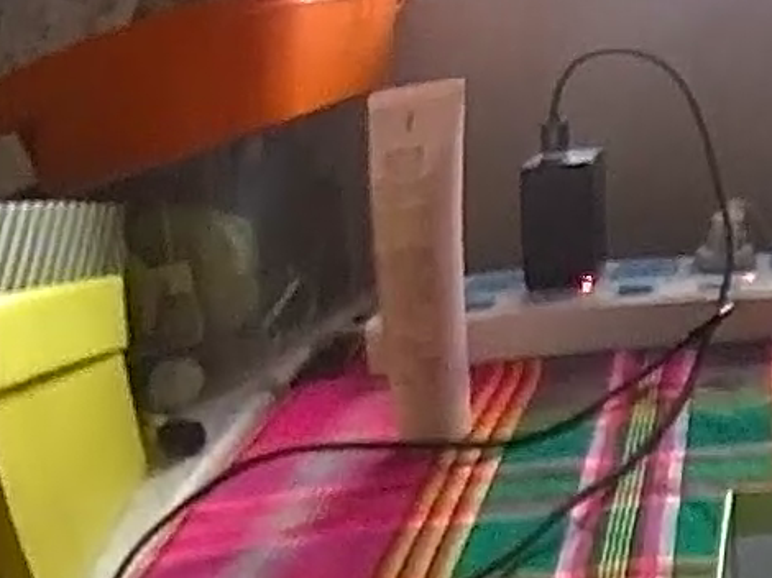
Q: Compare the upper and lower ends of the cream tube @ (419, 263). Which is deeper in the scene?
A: Lower.
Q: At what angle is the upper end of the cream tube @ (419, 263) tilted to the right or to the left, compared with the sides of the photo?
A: 1 degree left.
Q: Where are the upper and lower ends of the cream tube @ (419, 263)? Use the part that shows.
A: (423, 83) and (430, 444)
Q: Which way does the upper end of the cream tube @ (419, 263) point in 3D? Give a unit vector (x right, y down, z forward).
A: [-0.11, -0.98, -0.18]
